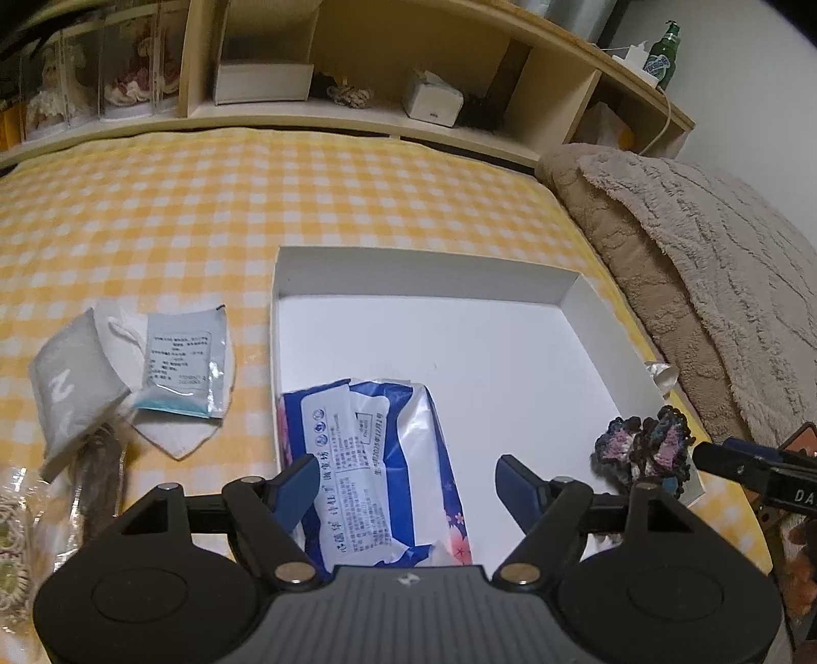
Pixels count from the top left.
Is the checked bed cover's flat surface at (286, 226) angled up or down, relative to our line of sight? up
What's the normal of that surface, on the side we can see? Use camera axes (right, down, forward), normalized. [0.29, -0.61, -0.74]
